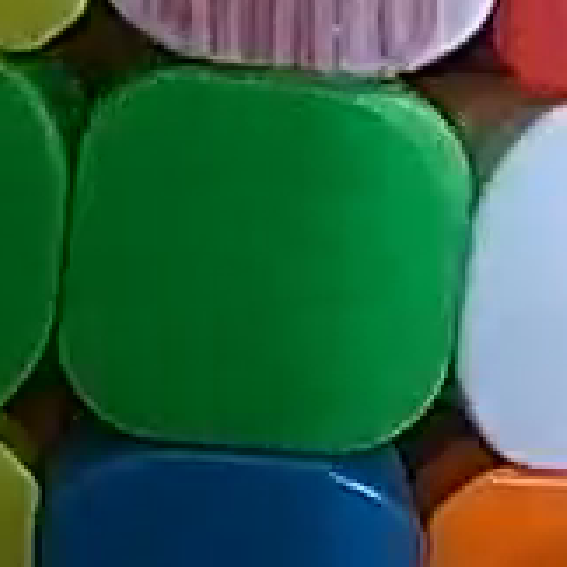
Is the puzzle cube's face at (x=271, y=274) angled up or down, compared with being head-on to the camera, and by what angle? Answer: 15 degrees down
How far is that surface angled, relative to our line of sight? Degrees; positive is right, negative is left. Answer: 7
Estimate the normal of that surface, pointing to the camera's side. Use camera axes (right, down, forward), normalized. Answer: (0.13, 0.26, -0.96)
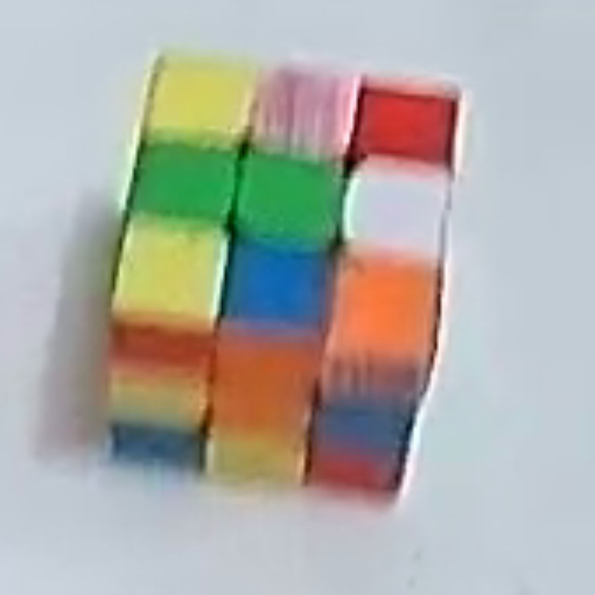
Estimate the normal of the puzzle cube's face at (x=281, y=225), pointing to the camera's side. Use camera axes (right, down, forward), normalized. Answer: (0.07, -0.50, -0.86)
